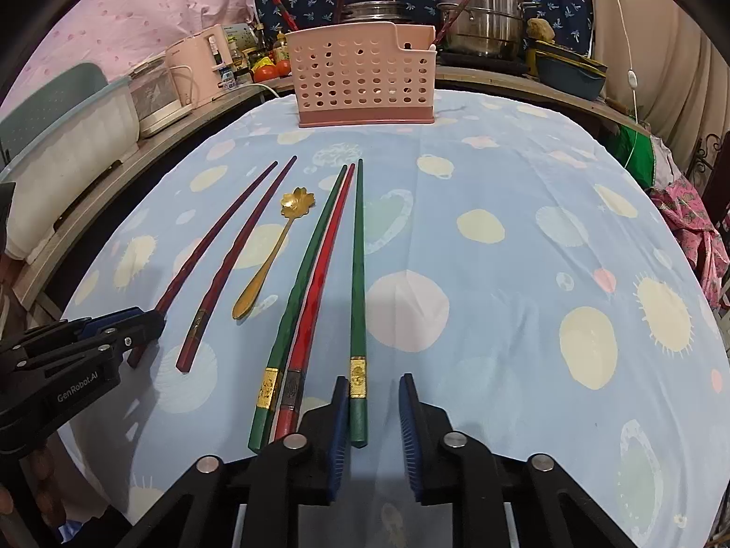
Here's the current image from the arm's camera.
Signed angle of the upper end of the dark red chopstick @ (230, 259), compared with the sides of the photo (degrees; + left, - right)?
-28
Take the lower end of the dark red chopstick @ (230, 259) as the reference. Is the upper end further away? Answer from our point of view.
yes
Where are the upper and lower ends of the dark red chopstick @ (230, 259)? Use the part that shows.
(296, 156) and (181, 371)
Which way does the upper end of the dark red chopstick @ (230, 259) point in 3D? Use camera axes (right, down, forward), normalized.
(0.12, -0.74, 0.66)
